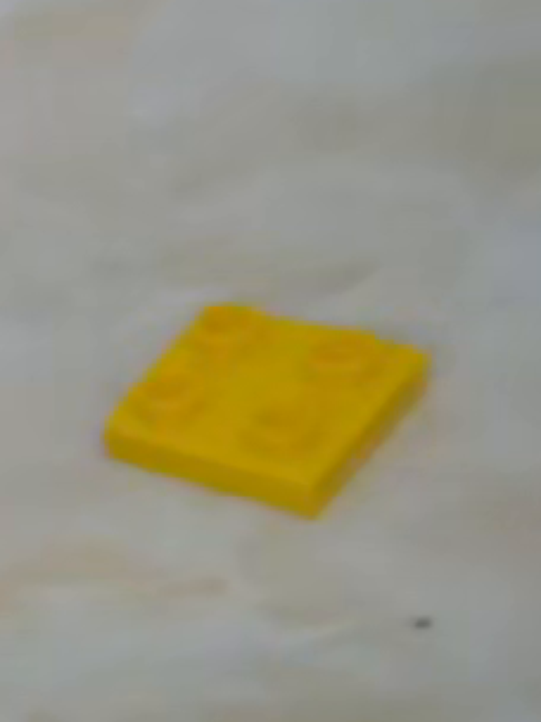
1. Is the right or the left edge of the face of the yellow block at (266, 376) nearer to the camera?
right
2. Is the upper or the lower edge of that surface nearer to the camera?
lower
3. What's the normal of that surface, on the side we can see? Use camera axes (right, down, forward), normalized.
x=-0.12, y=-0.57, z=-0.81
